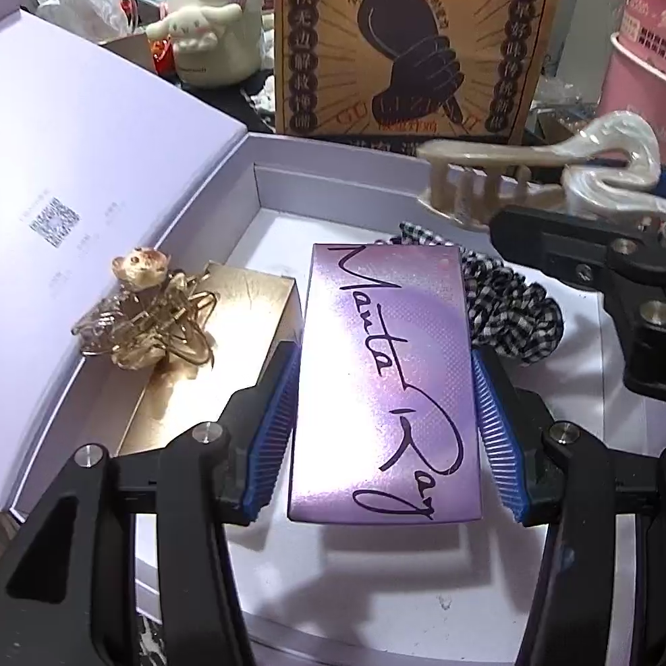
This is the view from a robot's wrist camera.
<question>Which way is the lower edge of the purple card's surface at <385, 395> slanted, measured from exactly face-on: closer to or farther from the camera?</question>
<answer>closer</answer>
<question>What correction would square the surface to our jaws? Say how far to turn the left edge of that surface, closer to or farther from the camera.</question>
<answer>turn it 2 deg farther from the camera</answer>
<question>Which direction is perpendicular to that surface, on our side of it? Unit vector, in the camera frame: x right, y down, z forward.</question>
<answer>x=-0.05, y=-0.42, z=-0.90</answer>
